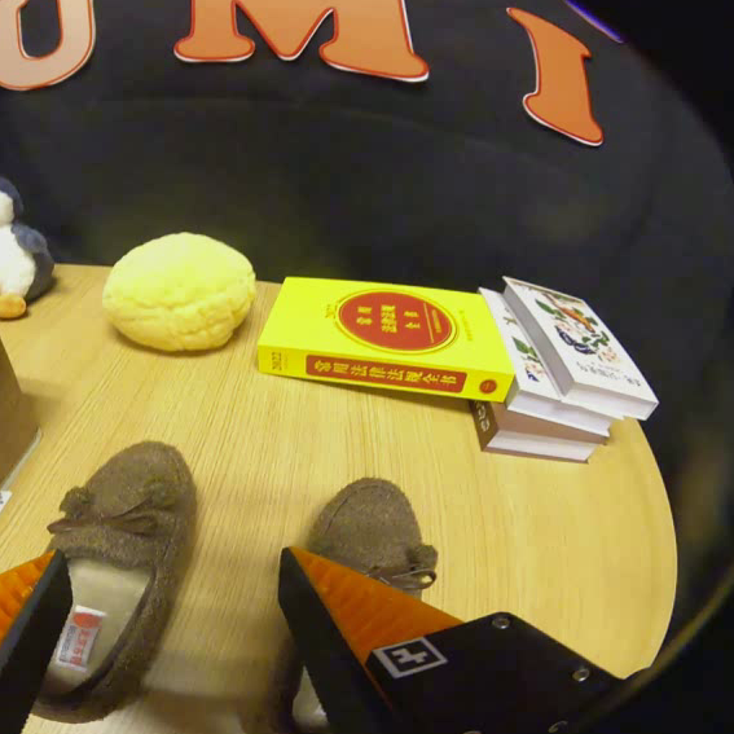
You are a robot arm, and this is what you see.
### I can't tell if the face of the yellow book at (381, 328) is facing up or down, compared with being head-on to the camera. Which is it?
Up

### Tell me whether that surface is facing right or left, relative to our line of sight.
Right

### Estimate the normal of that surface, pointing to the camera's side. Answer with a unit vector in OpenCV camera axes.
[0.11, -0.77, -0.62]

